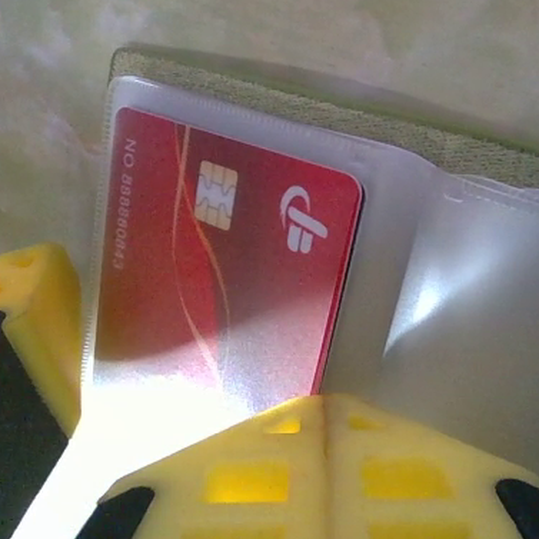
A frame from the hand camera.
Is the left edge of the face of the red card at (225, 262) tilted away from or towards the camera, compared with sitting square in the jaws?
Away.

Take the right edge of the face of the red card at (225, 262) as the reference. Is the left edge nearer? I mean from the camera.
No.

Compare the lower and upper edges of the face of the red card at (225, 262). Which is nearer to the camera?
Upper.

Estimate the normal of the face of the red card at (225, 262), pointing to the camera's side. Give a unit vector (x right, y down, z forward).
[-0.48, 0.27, -0.83]

